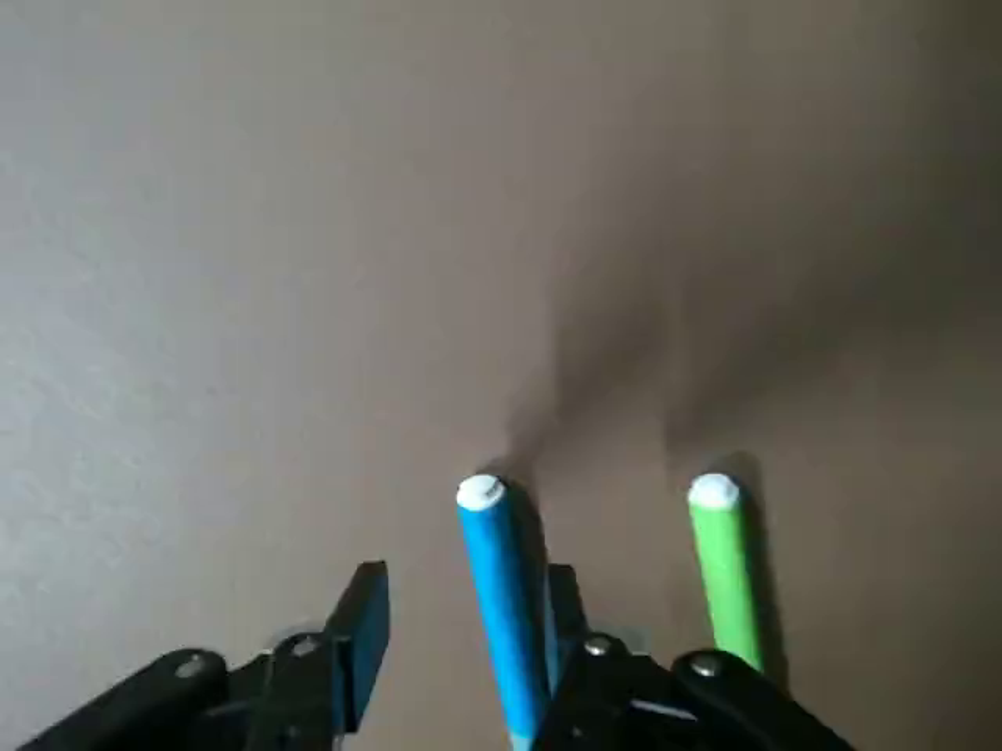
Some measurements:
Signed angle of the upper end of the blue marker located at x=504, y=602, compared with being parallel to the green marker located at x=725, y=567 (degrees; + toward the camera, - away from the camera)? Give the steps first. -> Ends: upper x=479, y=475; lower x=532, y=748
Axis, lower to upper (right, down, forward): x=-0.16, y=-0.94, z=-0.30
Other ends: upper x=710, y=474; lower x=741, y=670
Other axis, lower to upper: x=-0.25, y=-0.92, z=-0.30
Result: 1
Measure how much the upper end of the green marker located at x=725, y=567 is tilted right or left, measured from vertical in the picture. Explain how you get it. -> Ends: upper x=710, y=474; lower x=741, y=670
Result: left by 9°
